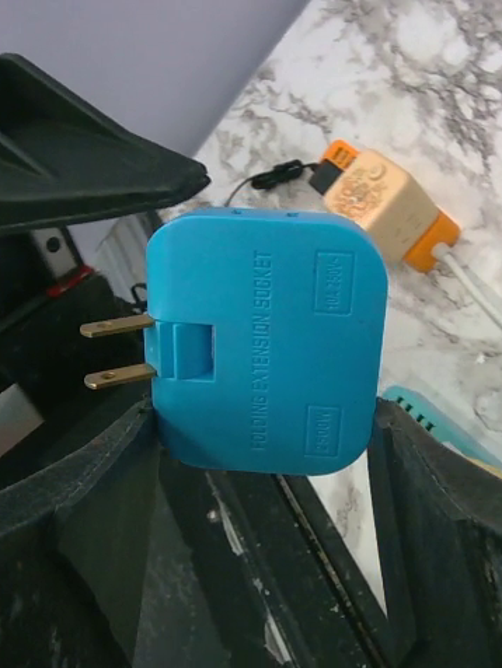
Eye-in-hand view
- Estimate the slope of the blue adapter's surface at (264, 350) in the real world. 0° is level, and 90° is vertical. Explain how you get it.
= Normal (right, down, forward): (-0.14, 0.30, -0.94)
Up: (-0.68, -0.27, -0.68)
Result: 49 degrees
